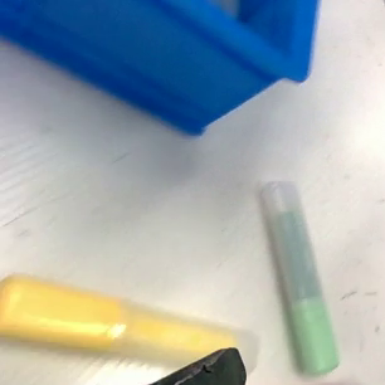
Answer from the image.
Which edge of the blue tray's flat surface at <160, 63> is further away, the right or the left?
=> Left
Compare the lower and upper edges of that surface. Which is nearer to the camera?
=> Upper
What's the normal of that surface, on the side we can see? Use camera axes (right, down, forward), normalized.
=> [-0.19, 0.91, -0.38]
